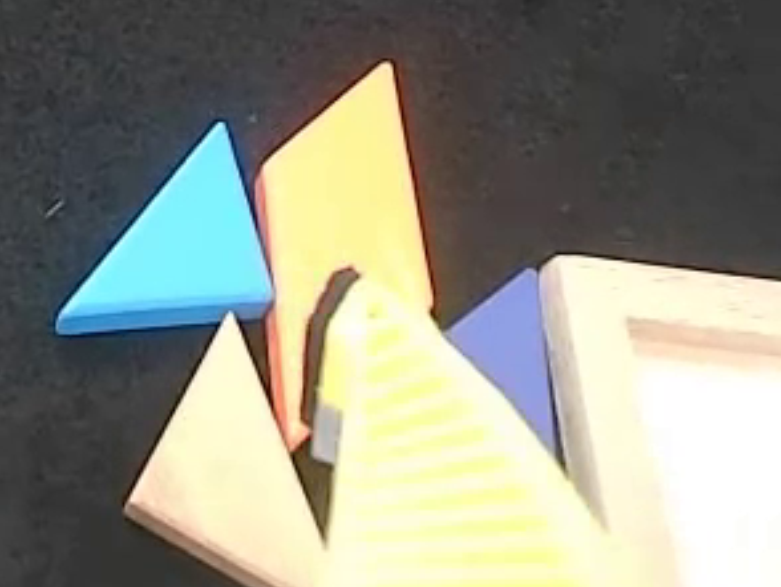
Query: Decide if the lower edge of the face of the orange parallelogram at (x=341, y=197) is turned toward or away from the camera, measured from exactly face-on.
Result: Toward.
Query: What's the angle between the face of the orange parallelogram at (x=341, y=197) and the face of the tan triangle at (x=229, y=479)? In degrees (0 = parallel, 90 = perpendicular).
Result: 2°.
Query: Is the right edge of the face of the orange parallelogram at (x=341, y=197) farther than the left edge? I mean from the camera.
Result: Yep.
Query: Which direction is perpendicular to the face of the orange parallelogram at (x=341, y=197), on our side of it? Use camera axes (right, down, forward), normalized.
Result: (0.35, -0.39, -0.85)
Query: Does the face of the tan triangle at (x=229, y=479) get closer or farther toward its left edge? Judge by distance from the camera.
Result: Closer.
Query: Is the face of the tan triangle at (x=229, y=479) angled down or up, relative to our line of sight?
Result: Up.
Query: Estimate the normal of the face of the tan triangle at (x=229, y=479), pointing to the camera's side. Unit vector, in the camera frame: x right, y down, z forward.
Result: (0.35, -0.35, -0.87)
